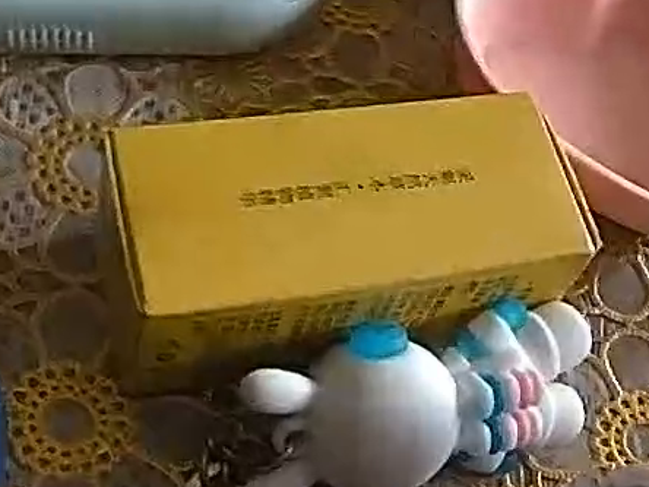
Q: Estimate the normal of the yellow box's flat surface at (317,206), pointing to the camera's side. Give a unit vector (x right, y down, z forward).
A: (0.24, -0.42, -0.87)
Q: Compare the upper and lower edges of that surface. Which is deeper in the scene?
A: Upper.
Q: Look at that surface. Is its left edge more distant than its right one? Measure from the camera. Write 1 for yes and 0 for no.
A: 0
